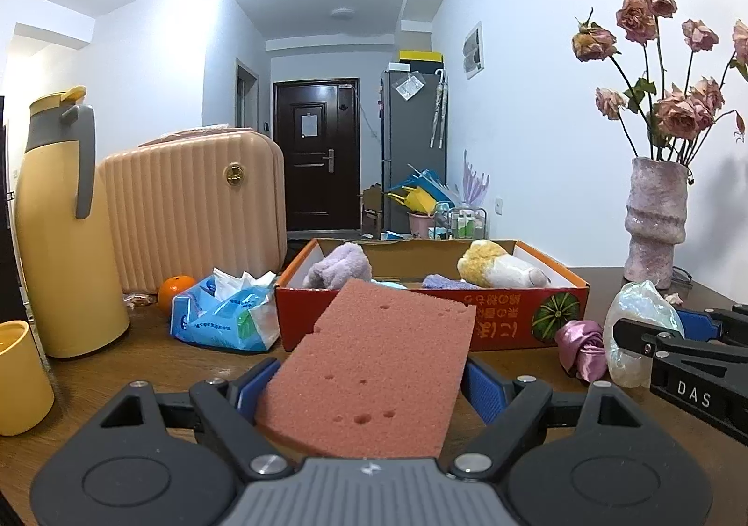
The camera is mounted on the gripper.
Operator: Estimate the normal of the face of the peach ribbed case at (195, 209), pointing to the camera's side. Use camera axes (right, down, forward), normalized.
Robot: (0.10, 0.27, -0.96)
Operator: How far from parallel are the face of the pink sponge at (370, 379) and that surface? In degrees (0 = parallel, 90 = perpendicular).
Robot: 74°.
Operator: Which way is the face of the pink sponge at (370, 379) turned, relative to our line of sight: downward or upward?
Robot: Up.
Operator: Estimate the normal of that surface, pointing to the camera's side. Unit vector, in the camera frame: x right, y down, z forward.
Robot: (0.01, -0.85, -0.53)
